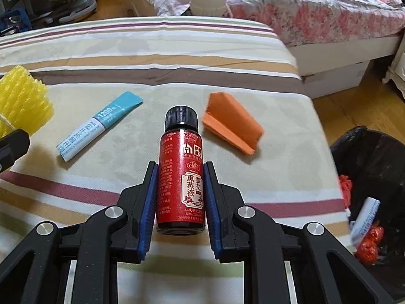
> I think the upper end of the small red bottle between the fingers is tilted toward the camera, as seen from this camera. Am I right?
nope
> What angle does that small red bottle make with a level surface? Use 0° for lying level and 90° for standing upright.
4°
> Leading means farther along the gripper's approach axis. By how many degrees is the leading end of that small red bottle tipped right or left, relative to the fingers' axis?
0°
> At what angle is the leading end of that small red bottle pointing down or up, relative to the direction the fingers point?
35° up
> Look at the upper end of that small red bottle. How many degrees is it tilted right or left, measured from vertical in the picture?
0°
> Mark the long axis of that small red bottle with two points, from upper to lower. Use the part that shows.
(180, 105) and (180, 235)
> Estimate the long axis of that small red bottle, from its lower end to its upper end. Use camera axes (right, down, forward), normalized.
(-0.06, -0.86, 0.51)
